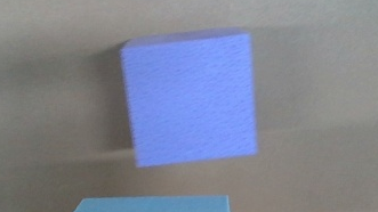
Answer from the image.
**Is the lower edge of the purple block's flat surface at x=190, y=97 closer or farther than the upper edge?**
farther

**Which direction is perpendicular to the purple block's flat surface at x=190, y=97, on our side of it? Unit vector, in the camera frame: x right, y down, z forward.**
(0.01, 0.25, -0.97)

